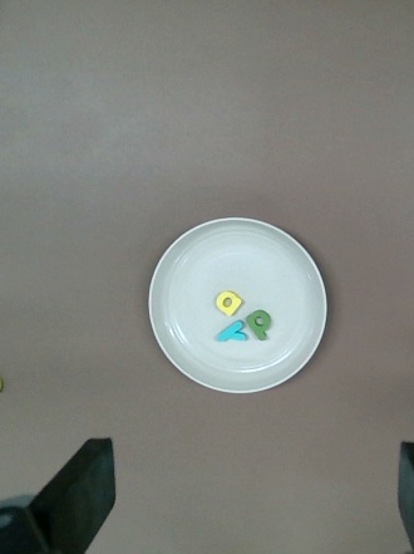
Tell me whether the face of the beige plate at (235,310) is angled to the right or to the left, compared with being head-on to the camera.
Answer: Left.
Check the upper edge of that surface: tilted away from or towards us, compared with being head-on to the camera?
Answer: Towards.
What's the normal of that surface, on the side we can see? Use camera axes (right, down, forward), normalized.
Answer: x=-0.21, y=0.15, z=-0.97
